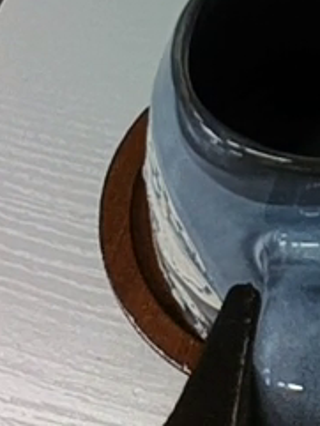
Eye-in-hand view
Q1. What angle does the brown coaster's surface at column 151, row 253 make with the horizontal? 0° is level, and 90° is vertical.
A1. 8 degrees

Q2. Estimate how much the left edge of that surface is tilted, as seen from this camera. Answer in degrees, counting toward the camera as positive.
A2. -5

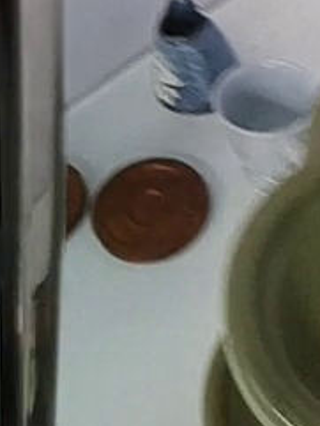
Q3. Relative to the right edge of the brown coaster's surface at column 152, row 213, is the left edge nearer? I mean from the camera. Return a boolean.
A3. False

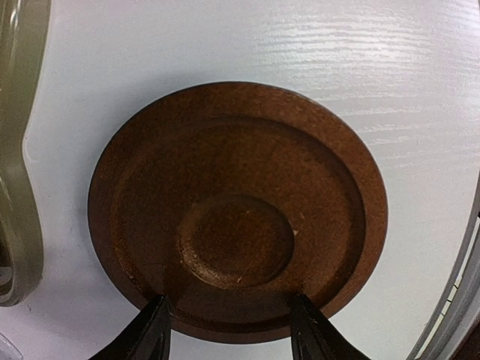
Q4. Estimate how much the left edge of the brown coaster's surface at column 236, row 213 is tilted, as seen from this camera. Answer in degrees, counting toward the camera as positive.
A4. -3

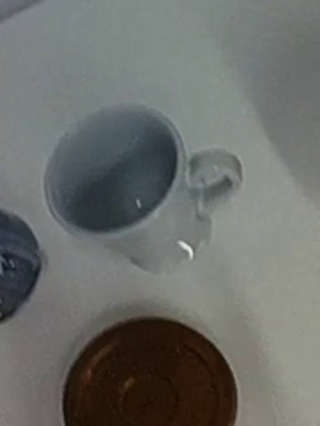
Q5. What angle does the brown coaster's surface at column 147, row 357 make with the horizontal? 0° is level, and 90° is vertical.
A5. 3 degrees

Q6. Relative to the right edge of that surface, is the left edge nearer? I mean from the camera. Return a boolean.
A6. False

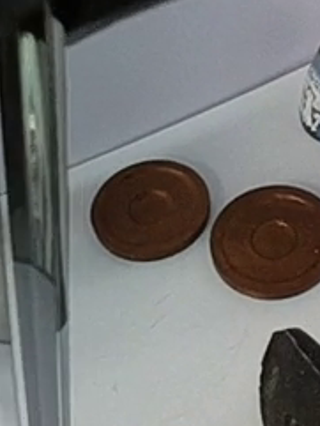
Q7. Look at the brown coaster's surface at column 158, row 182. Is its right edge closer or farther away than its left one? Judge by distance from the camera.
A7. Closer

